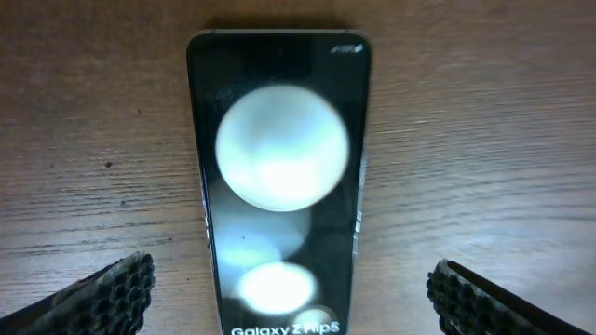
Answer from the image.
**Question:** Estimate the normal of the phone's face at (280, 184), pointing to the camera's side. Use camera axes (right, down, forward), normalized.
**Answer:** (0.06, 0.35, -0.93)

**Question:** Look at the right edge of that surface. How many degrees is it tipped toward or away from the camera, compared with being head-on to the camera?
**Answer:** 0°

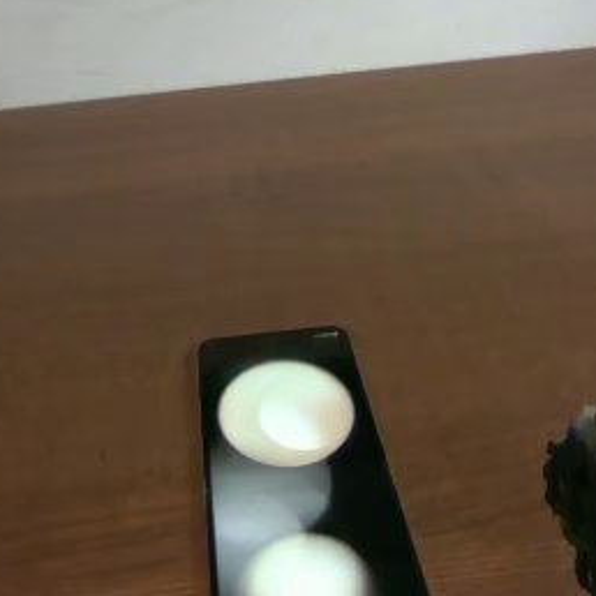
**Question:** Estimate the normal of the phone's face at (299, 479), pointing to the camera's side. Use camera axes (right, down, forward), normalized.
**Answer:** (-0.03, -0.76, -0.65)

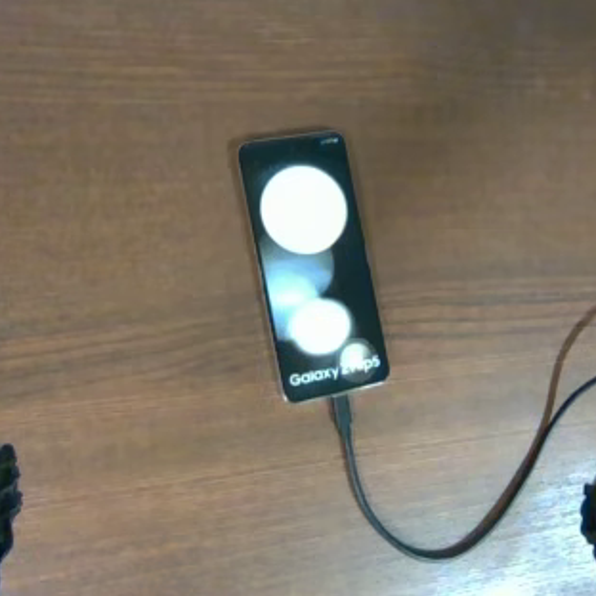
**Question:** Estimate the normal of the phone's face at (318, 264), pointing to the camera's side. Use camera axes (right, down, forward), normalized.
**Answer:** (0.21, -0.04, -0.98)

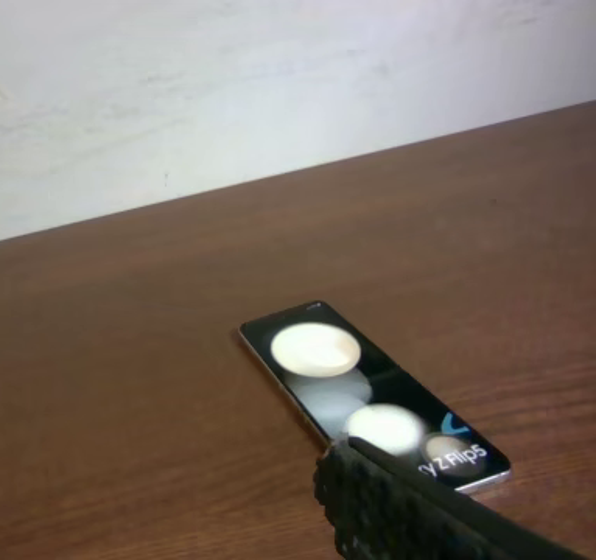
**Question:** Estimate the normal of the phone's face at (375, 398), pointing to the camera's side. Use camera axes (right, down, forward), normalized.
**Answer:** (-0.02, -0.84, -0.55)

